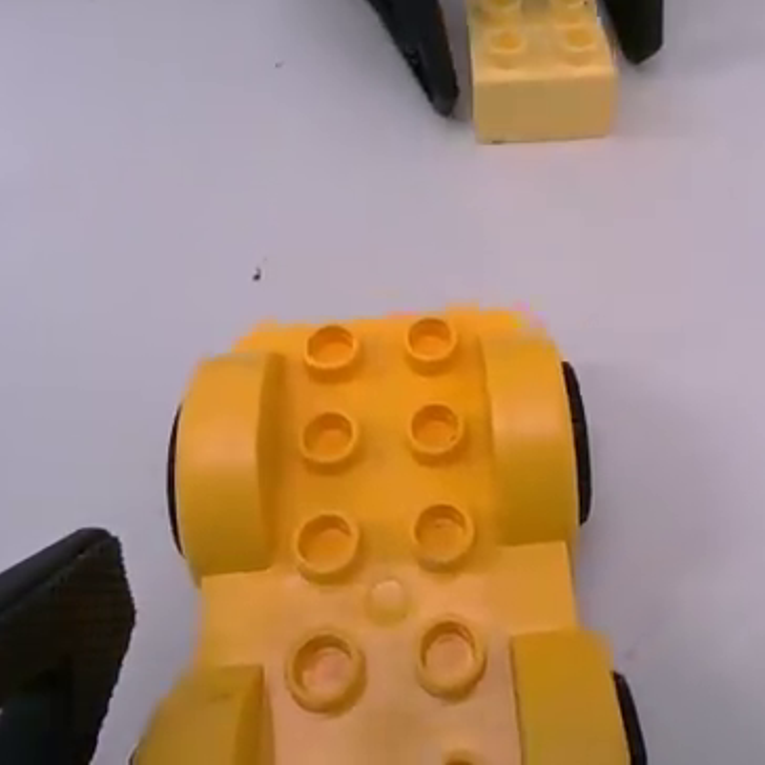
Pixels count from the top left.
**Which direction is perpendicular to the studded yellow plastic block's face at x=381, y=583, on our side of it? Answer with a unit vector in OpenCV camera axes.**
x=-0.11, y=-0.50, z=-0.86

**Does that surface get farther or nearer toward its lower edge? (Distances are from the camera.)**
nearer

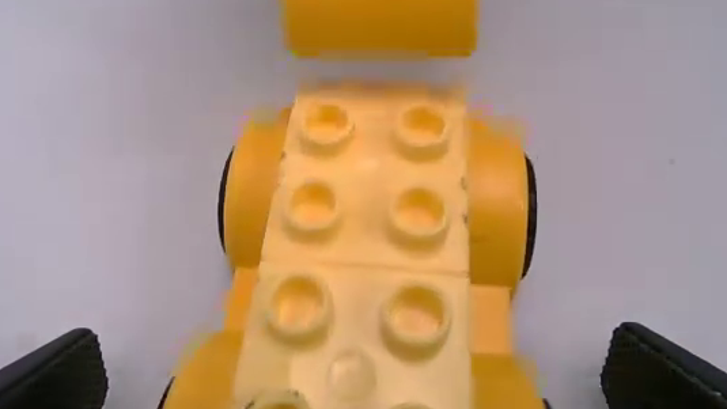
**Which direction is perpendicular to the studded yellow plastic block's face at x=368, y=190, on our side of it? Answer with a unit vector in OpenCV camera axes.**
x=-0.05, y=-0.48, z=-0.88

